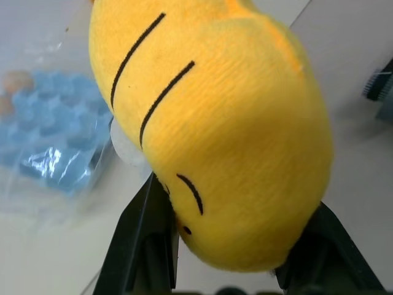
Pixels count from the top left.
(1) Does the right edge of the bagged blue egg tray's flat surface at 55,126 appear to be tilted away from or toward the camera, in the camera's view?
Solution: toward the camera
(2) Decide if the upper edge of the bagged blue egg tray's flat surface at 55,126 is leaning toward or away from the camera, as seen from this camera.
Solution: away from the camera
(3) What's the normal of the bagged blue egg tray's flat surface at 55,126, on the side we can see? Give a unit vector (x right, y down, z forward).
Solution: [-0.30, -0.40, -0.87]
